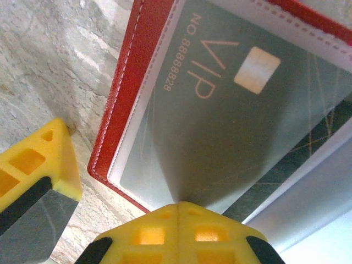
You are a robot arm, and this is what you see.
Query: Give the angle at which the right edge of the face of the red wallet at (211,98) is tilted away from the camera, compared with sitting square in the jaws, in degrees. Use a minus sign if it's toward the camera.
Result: -22
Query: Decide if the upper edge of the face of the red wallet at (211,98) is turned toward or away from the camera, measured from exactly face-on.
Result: toward
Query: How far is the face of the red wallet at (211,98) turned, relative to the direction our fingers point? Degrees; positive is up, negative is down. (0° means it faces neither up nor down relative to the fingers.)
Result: 0
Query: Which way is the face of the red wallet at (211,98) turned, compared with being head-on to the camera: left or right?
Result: left
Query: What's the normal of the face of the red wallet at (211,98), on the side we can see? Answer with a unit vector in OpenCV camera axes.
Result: (-0.37, 0.40, -0.84)
